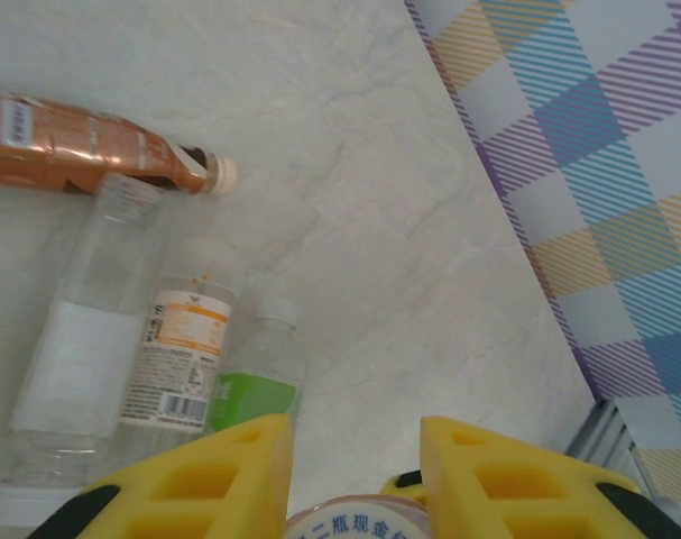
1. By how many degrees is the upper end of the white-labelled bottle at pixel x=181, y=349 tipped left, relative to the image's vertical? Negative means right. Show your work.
Ends: upper x=206, y=237; lower x=153, y=474
Result: -13
